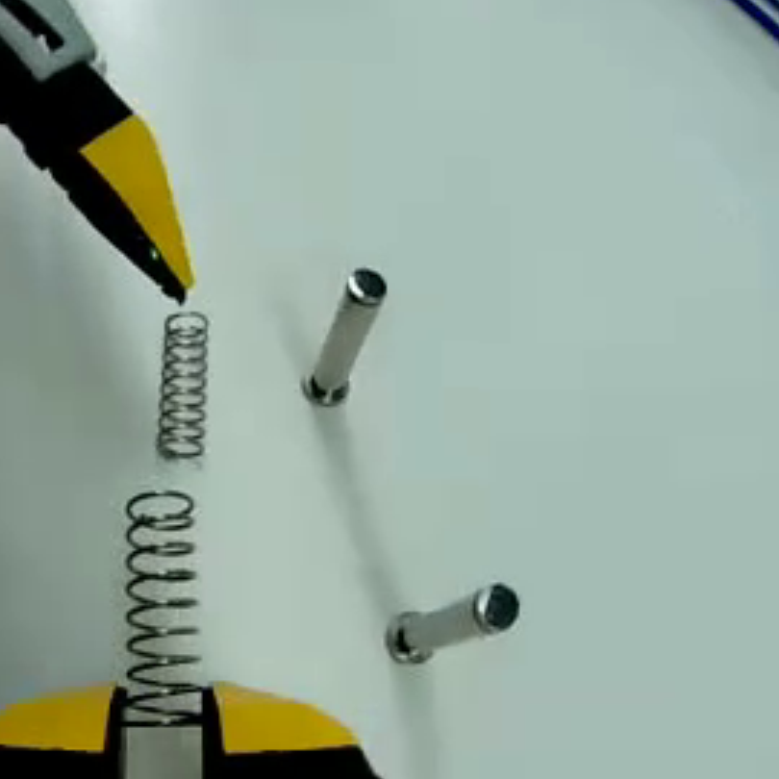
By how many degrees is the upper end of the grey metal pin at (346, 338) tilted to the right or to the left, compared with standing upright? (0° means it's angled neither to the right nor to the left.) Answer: 1° left
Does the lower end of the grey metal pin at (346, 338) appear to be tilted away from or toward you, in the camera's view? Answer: away
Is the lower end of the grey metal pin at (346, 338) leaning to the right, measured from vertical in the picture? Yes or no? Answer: no
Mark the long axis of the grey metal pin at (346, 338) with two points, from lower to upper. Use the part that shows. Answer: (319, 405) and (372, 270)
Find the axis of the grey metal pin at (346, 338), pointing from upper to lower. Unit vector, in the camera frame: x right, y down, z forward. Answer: (-0.29, 0.49, 0.82)
